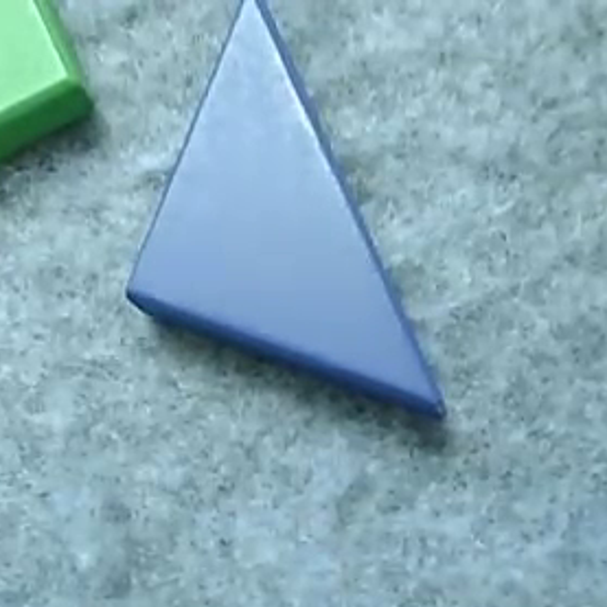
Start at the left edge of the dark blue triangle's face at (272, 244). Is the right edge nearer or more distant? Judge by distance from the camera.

Nearer

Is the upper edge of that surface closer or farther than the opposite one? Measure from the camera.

Farther

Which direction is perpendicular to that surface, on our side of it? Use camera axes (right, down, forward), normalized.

(-0.18, -0.31, -0.93)

